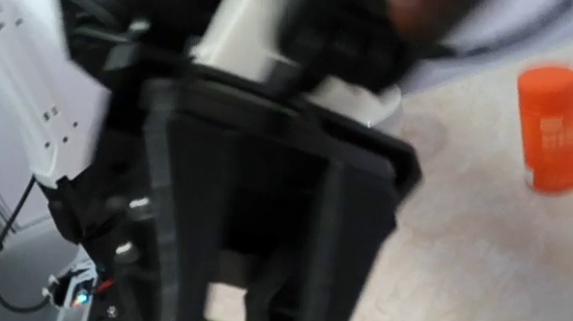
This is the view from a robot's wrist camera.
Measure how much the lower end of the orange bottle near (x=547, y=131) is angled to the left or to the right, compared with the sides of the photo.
6 deg to the right
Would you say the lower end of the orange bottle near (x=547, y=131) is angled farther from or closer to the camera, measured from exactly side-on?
farther from the camera
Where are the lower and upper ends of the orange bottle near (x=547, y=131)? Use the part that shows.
(x=552, y=193) and (x=540, y=67)
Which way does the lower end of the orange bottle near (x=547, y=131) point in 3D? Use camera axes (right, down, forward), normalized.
x=0.33, y=0.85, z=0.42
